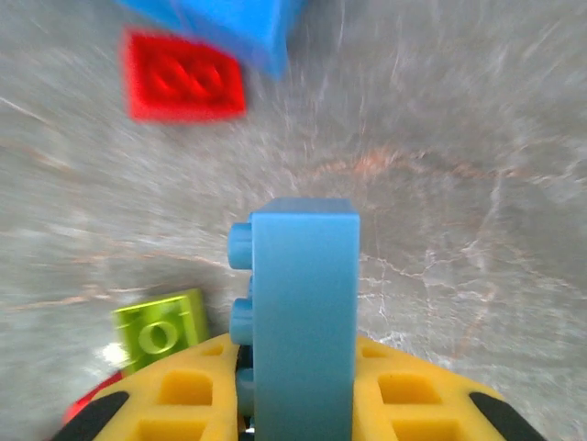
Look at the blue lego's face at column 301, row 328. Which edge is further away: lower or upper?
the lower edge
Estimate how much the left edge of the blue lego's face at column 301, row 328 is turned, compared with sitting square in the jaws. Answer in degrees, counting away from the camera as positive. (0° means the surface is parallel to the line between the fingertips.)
4
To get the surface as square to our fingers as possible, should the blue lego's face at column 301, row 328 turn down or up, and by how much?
turn it down by 19 degrees
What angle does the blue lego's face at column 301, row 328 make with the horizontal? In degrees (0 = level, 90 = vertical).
8 degrees
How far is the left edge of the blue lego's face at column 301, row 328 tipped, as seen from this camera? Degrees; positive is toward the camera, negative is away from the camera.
-3
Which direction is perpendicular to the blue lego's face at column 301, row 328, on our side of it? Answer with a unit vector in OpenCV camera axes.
x=-0.07, y=0.12, z=-0.99
